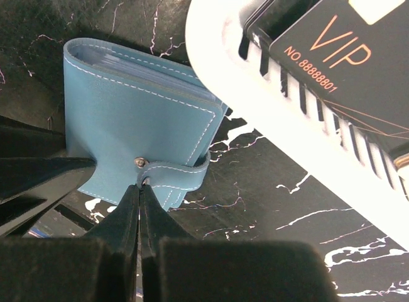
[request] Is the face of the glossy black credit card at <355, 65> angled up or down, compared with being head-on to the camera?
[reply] Down
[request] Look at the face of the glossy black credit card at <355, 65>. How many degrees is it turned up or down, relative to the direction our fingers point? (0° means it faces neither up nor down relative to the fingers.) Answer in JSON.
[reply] {"direction": "down", "degrees": 1}
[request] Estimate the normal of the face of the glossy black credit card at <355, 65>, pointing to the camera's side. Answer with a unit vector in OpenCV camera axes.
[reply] x=-0.03, y=0.76, z=-0.65
